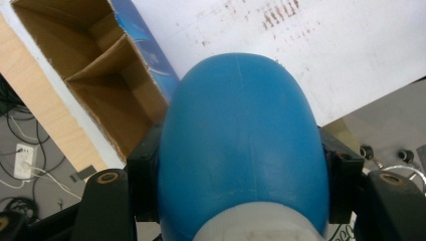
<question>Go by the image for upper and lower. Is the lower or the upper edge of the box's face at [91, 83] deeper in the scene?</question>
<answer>upper</answer>
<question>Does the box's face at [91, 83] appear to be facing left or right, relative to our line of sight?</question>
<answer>right</answer>
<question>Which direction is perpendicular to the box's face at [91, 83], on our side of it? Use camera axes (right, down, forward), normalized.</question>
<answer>x=0.85, y=-0.50, z=-0.14</answer>
